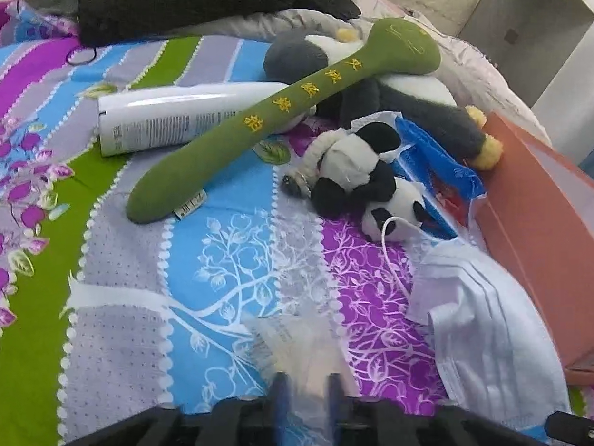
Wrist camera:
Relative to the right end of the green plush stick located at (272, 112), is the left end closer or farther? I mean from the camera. Closer.
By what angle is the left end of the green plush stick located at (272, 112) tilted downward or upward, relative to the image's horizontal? Downward by 32 deg.
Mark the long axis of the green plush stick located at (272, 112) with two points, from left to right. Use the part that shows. (130, 220) and (429, 31)
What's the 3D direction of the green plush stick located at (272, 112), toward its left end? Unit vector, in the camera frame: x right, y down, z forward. x=-0.65, y=0.61, z=-0.45
